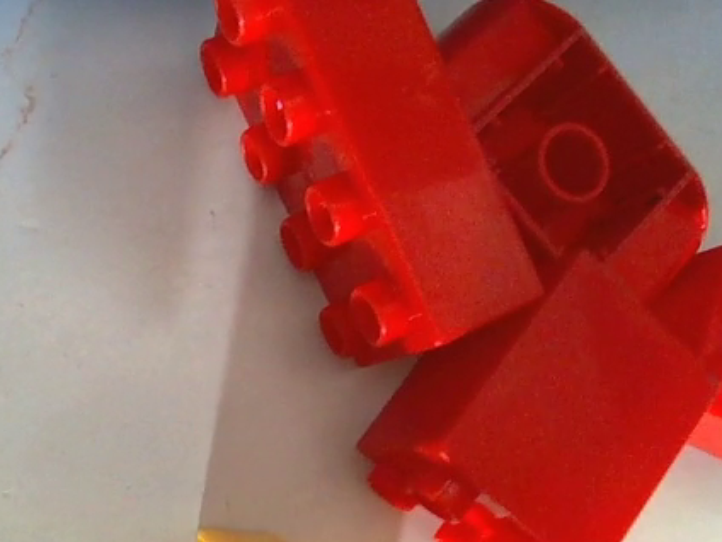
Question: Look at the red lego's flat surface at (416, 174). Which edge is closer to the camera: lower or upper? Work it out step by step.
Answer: Normal (right, down, forward): [0.36, -0.24, -0.90]
Result: Lower.

